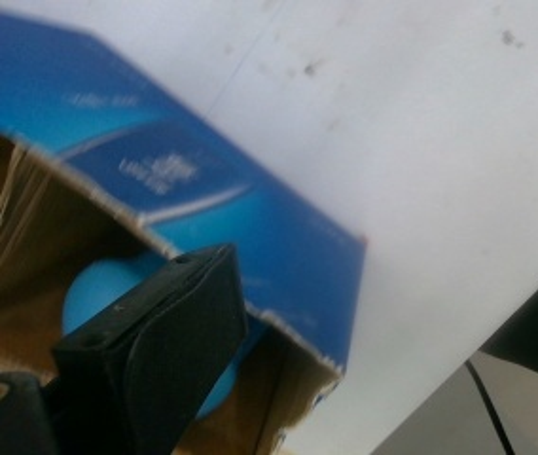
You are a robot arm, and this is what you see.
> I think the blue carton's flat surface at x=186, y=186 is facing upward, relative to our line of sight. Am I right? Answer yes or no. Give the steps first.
Normal (right, down, forward): [0.57, -0.73, -0.39]
Result: yes
